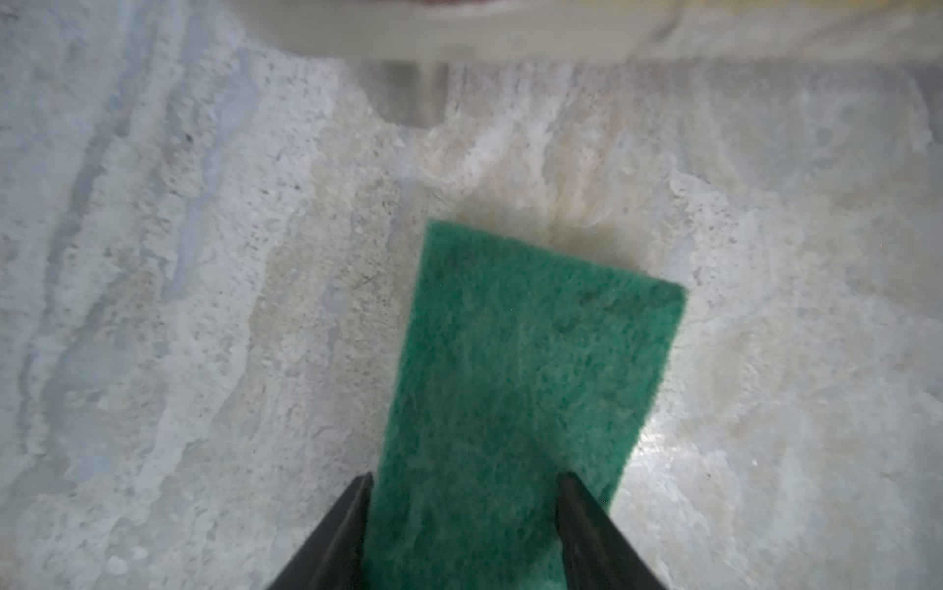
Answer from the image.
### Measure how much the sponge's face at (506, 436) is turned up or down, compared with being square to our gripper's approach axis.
Up by 22°.

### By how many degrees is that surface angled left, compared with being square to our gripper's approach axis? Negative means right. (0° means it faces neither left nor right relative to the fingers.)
-6

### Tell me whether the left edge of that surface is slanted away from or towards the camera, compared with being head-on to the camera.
Towards the camera.

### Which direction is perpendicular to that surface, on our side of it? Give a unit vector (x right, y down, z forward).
x=0.14, y=0.06, z=-0.99

